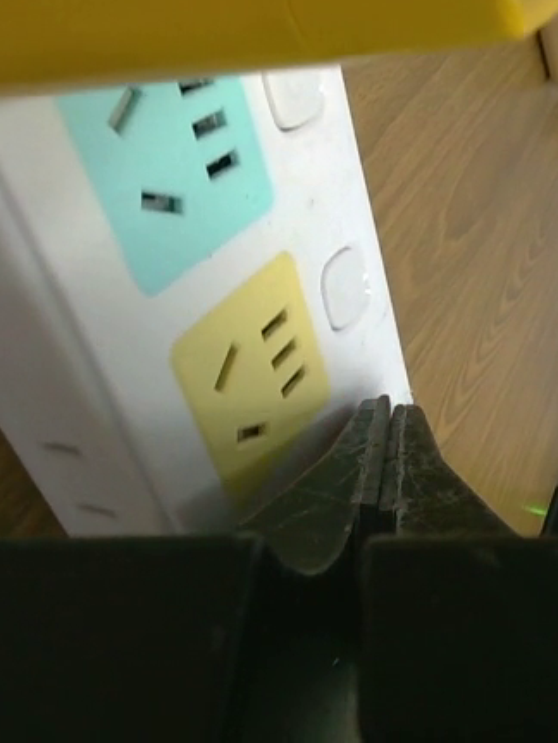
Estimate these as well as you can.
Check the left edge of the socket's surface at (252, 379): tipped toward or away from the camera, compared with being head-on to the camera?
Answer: Toward the camera
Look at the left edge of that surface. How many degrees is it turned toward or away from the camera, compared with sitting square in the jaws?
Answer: Toward the camera by 64 degrees
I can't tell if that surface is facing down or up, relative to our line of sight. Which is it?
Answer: Down
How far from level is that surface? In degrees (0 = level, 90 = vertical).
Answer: 1 degree
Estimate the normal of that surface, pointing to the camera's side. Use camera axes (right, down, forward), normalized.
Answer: x=0.79, y=0.11, z=-0.60
